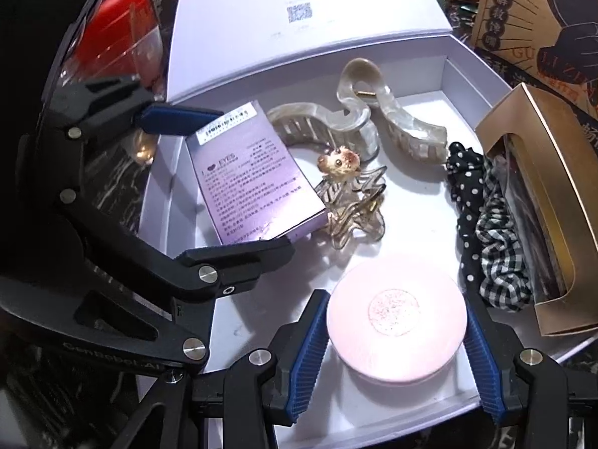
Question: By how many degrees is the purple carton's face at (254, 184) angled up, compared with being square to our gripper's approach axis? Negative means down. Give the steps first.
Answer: Normal (right, down, forward): [-0.14, -0.44, -0.89]
Fingers: [0.29, -0.29, 0.91]
Result: 43

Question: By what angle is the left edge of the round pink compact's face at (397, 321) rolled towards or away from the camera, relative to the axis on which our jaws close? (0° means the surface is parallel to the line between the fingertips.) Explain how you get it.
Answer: Normal (right, down, forward): [-0.27, -0.61, -0.75]
Line between the fingertips: [0.95, 0.01, -0.31]
Result: Away from the camera by 2°.

